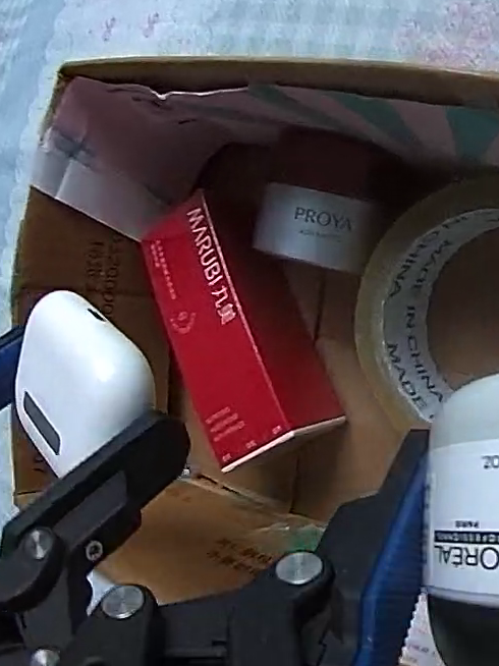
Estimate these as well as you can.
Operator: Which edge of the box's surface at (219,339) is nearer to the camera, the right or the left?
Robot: right
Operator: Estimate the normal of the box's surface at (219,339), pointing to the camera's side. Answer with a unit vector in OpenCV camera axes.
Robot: x=-0.60, y=0.02, z=-0.80
